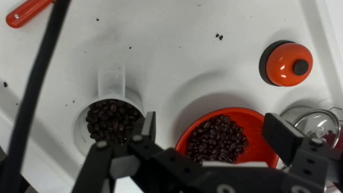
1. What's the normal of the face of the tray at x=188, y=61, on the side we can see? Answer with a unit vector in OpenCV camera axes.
(0.15, 0.29, -0.95)
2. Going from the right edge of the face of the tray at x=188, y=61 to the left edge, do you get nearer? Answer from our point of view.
yes
